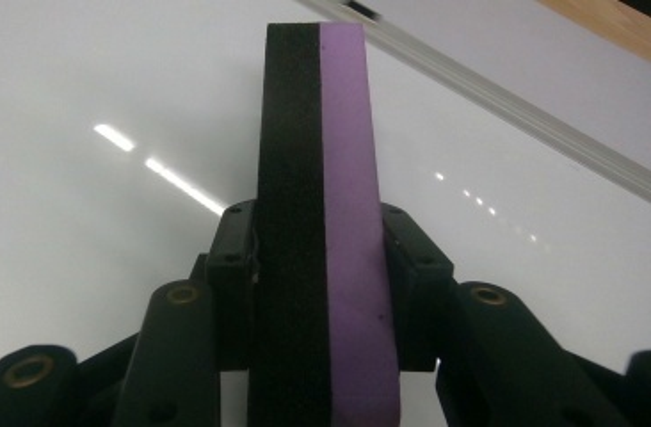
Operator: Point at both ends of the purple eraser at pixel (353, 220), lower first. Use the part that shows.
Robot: (366, 425) and (339, 21)
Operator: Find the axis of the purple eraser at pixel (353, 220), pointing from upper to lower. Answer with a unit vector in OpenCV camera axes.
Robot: x=0.04, y=0.93, z=-0.38
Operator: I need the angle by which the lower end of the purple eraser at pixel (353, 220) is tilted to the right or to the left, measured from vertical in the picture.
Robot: 4 degrees right.
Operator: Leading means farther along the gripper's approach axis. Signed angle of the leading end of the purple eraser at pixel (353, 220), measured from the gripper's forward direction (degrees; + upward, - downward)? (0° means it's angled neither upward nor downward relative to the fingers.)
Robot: 50
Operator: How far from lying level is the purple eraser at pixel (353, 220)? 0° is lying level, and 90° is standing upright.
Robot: 2 degrees.
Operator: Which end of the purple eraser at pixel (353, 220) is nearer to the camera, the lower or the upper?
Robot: Lower.
